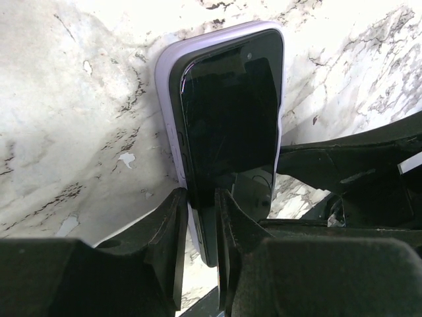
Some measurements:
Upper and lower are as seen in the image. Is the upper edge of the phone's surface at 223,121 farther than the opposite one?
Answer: no
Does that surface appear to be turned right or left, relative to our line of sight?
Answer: right
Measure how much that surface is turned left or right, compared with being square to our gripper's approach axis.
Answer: right by 42°
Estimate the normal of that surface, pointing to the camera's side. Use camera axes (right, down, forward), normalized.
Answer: x=0.65, y=0.39, z=-0.65
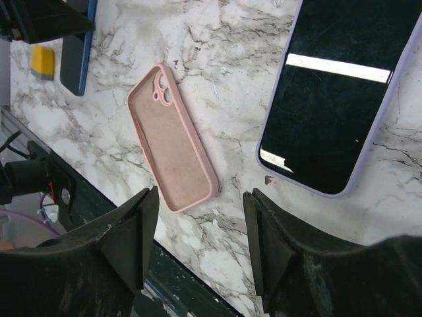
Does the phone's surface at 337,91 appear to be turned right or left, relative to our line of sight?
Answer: left
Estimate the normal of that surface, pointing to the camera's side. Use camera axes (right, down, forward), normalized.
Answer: x=-0.63, y=0.10, z=-0.77
